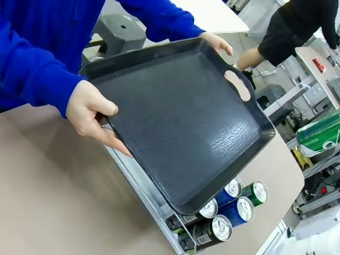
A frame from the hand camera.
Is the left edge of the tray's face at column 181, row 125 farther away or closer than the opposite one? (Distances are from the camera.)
Closer.
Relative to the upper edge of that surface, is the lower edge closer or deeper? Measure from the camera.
Closer.
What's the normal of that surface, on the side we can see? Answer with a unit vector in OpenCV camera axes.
(0.52, -0.47, -0.71)
